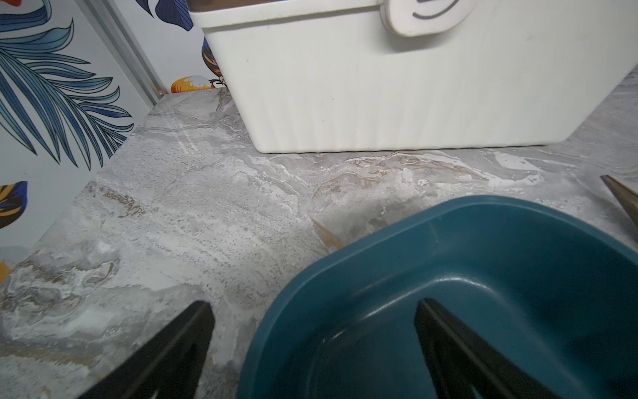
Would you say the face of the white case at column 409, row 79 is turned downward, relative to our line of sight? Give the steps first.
Normal (right, down, forward): (-0.08, 0.83, -0.55)
Result: Yes
